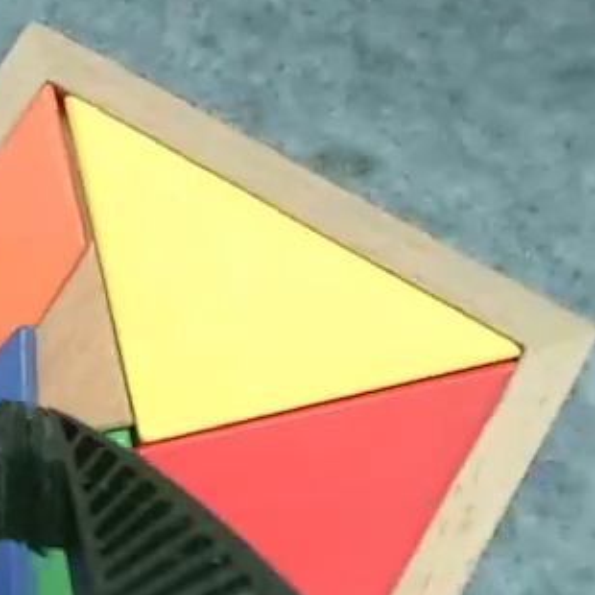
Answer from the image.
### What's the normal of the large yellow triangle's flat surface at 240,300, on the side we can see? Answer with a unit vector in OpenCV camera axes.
(0.15, -0.20, -0.97)

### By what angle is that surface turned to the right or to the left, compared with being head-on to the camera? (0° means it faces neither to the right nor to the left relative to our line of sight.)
5 degrees to the right

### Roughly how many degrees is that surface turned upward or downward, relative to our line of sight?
11 degrees upward

